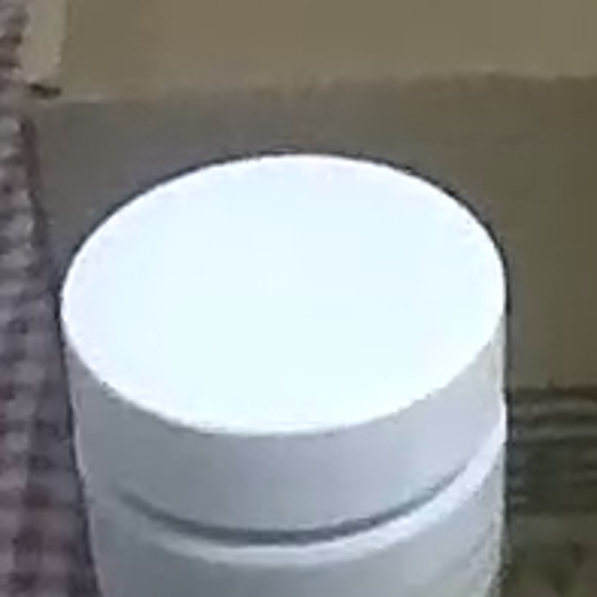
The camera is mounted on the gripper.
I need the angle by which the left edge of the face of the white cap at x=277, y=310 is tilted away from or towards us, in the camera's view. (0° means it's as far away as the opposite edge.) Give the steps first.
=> Normal (right, down, forward): x=-0.04, y=-0.75, z=-0.66
Result: 4° away.
